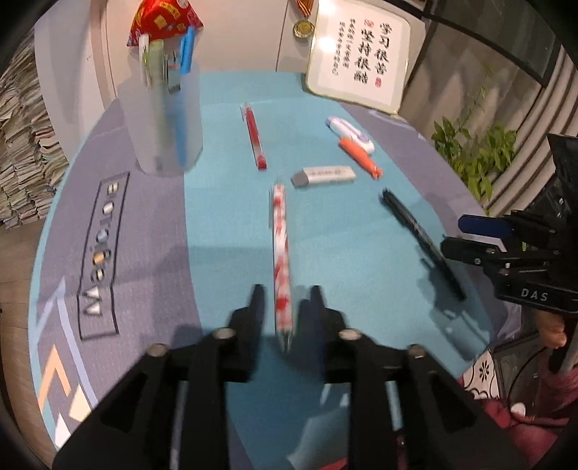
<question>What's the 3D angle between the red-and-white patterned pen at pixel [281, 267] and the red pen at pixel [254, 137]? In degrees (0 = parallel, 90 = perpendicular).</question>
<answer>11°</answer>
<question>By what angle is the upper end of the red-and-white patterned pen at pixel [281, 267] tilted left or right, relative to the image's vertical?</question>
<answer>3° left</answer>
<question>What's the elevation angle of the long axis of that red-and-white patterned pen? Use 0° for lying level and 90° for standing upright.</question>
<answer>0°</answer>
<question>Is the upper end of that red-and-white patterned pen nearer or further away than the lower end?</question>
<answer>further away</answer>
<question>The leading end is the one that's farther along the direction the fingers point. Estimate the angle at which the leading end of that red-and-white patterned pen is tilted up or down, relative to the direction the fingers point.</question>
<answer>42° up</answer>
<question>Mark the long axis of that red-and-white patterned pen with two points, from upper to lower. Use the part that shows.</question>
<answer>[278, 183] and [286, 351]</answer>
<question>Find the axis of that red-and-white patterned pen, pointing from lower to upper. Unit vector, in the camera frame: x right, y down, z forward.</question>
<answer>[-0.06, -0.84, 0.54]</answer>
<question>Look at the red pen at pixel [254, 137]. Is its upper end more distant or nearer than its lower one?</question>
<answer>more distant</answer>
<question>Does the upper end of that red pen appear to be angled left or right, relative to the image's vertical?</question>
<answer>left</answer>
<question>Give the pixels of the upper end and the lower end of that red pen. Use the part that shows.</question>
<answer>[245, 104] and [263, 170]</answer>
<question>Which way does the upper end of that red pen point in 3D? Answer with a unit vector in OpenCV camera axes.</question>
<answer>[-0.25, -0.83, 0.50]</answer>
